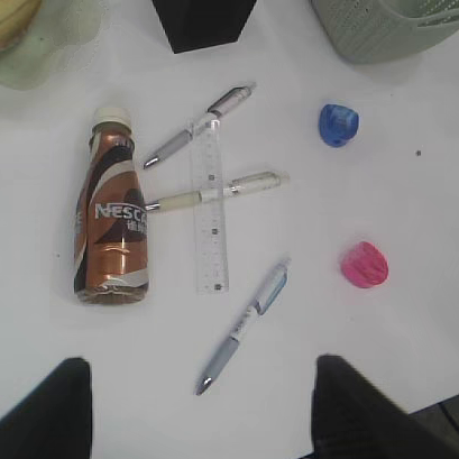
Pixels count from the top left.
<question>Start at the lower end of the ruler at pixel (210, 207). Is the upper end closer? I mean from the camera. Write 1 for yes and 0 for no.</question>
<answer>0</answer>
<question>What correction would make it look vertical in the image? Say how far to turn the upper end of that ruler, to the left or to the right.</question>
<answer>Turn it 1 degree to the right</answer>
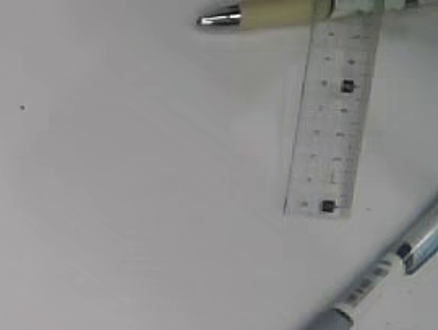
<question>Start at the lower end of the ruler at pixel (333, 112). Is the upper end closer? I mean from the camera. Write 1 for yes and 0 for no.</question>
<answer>0</answer>
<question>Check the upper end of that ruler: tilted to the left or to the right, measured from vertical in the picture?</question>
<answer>To the right</answer>
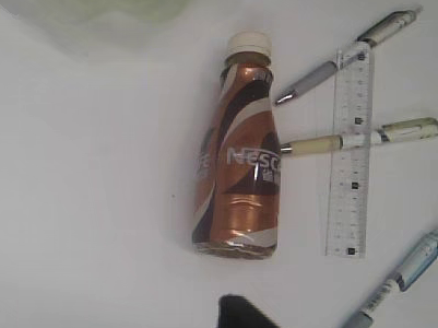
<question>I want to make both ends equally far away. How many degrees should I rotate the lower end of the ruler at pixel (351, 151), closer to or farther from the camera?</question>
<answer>Turn it 17 degrees farther from the camera</answer>
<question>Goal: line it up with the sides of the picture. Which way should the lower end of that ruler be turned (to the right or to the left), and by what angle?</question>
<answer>Turn it 4 degrees to the right</answer>
